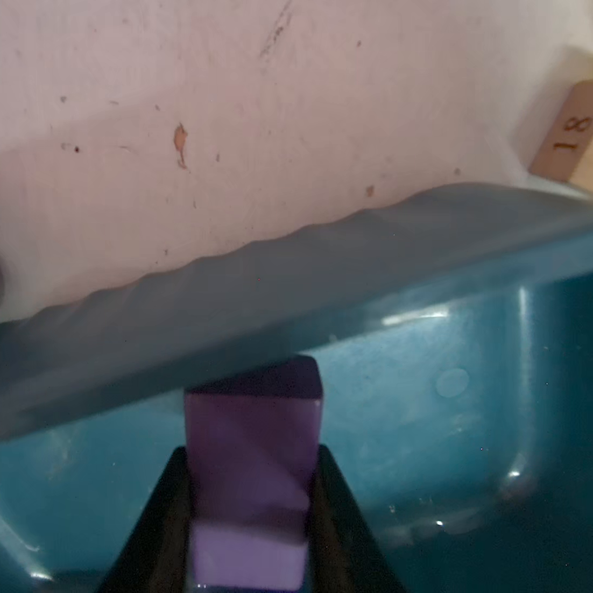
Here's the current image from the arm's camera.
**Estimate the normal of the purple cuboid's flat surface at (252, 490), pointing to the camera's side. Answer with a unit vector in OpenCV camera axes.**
(0.06, 0.32, -0.95)

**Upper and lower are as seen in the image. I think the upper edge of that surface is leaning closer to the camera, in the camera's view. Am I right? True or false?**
True

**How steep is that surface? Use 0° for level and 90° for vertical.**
11°

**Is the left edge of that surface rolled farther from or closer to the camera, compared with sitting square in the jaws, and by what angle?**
5° farther

